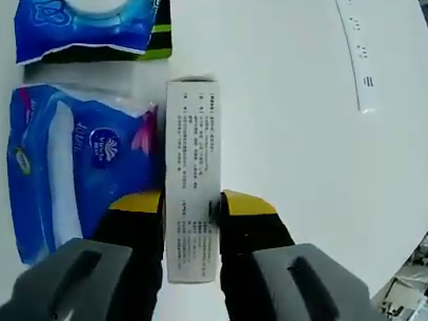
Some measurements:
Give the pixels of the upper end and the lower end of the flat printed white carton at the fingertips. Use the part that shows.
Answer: (195, 77) and (189, 284)
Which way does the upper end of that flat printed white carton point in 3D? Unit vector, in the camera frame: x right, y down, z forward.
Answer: (0.01, -1.00, -0.03)
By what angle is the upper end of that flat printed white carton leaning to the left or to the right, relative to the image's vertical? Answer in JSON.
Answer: {"direction": "right", "degrees": 2}
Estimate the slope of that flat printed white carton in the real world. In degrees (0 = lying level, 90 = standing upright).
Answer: 6 deg
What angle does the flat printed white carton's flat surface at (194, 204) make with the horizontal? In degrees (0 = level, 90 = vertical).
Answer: 12 deg
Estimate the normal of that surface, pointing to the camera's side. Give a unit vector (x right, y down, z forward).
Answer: (0.16, 0.02, -0.99)
